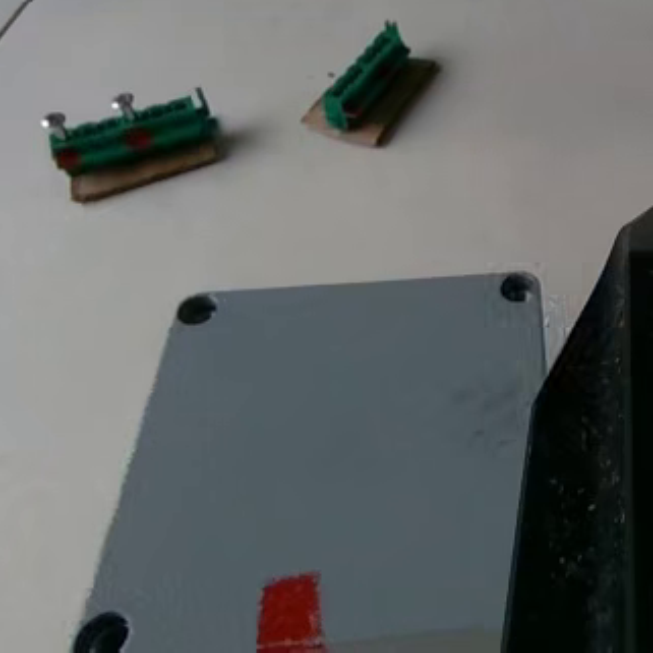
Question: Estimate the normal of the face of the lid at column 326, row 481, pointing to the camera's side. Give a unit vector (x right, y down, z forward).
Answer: x=-0.20, y=-0.57, z=-0.80

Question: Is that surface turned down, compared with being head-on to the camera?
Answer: no

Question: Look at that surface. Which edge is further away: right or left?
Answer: the left edge

